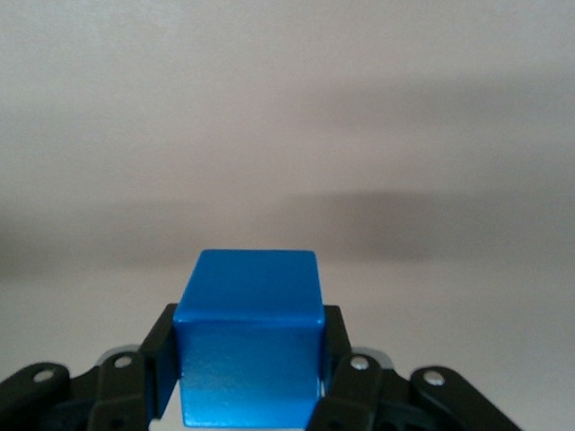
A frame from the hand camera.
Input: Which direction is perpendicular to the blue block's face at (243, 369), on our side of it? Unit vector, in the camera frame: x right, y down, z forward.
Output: x=0.01, y=0.32, z=-0.95
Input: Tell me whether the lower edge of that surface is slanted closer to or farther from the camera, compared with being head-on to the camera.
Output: farther from the camera
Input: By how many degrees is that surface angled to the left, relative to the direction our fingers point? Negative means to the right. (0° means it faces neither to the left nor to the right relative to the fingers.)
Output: 1
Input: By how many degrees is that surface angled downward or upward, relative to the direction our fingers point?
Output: downward by 7 degrees
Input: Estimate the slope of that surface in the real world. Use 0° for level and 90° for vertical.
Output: 5 degrees
